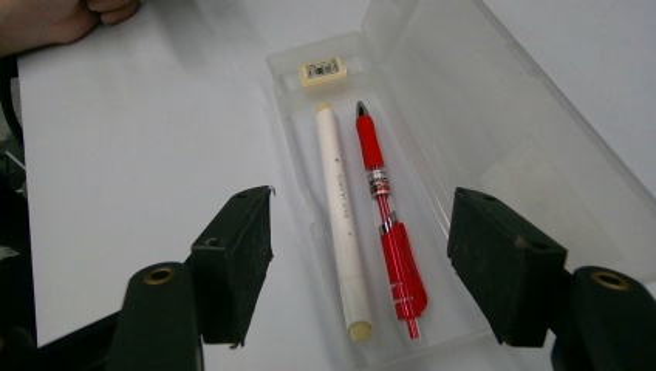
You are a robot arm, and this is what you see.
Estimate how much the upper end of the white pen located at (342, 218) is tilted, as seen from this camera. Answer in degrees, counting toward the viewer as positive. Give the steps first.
Ends: upper (322, 103); lower (362, 341)
Axis, lower to upper (right, down, forward): [-0.13, -0.85, 0.50]
Result: -28
